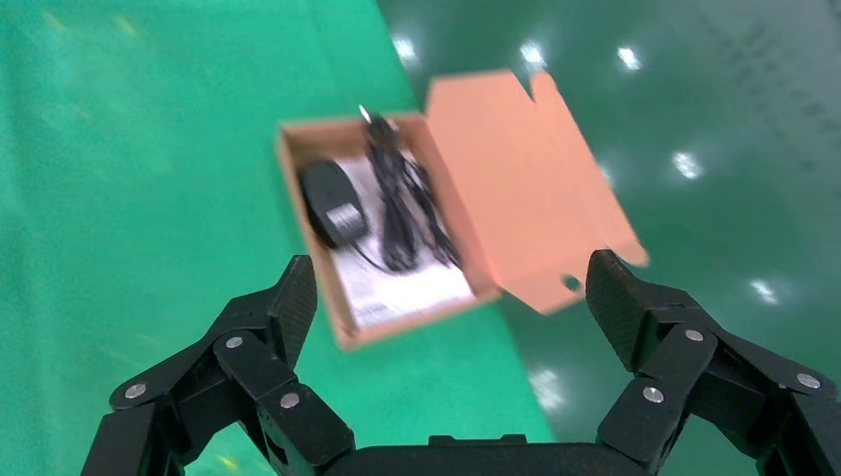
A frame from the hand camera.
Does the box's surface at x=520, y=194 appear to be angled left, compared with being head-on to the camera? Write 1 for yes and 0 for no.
0
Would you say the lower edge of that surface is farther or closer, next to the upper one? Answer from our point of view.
closer
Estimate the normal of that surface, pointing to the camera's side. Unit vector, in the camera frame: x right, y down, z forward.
x=0.33, y=-0.38, z=-0.86
